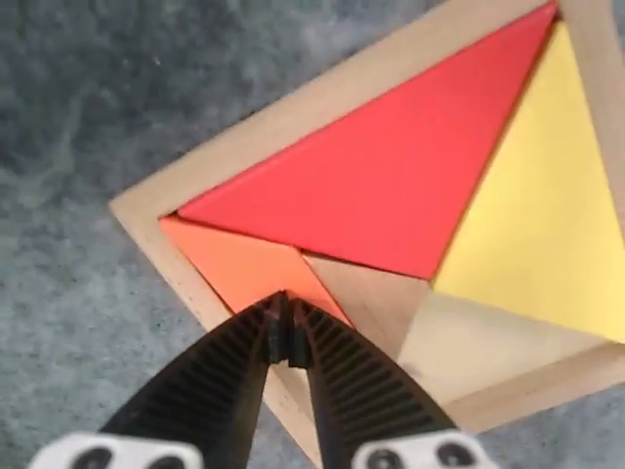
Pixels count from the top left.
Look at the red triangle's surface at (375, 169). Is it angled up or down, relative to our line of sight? down
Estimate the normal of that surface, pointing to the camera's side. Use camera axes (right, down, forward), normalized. [0.04, 0.44, -0.90]
